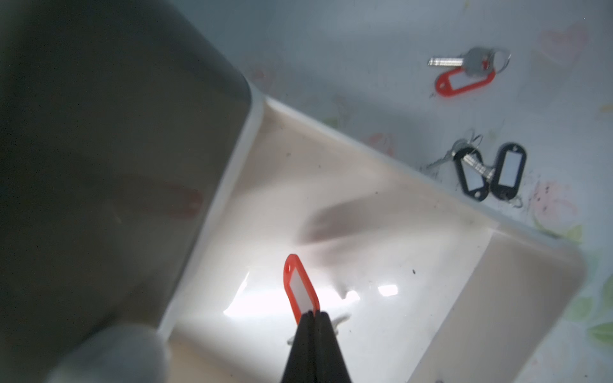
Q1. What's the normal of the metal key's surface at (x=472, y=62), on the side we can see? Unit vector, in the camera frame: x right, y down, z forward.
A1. (-0.21, 0.04, -0.98)

